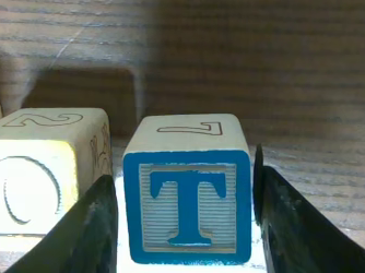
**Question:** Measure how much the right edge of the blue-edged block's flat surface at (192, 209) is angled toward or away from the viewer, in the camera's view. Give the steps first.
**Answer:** Normal (right, down, forward): [-0.04, 0.22, -0.97]
Result: Toward by 1°

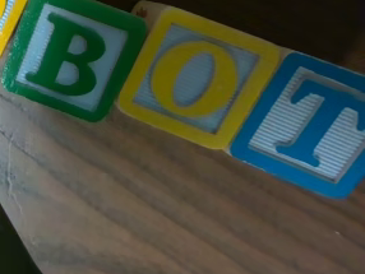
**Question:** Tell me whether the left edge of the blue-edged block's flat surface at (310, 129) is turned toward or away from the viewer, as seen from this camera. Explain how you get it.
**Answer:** Normal (right, down, forward): [0.29, 0.35, -0.89]
Result: Toward

